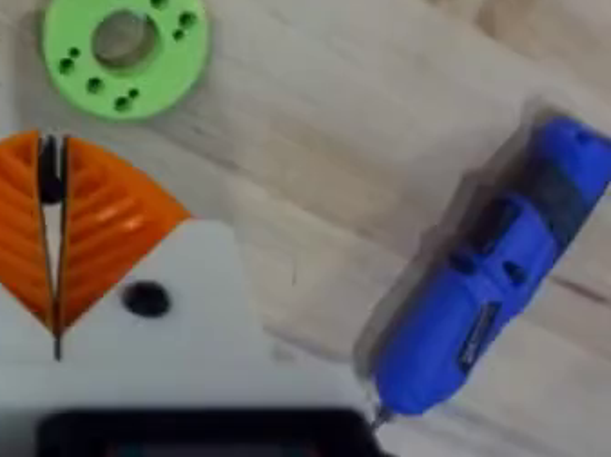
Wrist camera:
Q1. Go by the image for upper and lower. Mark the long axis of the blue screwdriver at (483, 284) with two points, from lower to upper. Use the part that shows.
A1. (373, 423) and (603, 133)

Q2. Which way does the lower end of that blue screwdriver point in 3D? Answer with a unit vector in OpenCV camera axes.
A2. [-0.54, 0.82, 0.21]

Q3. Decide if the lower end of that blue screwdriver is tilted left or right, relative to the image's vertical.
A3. left

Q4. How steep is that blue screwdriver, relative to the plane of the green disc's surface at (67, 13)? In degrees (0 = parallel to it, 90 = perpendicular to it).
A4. 3 degrees

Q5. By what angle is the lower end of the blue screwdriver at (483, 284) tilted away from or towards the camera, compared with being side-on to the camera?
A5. away by 9 degrees

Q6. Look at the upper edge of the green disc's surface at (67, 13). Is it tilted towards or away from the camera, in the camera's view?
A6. towards

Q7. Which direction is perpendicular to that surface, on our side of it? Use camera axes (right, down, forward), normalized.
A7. [0.33, 0.49, -0.80]

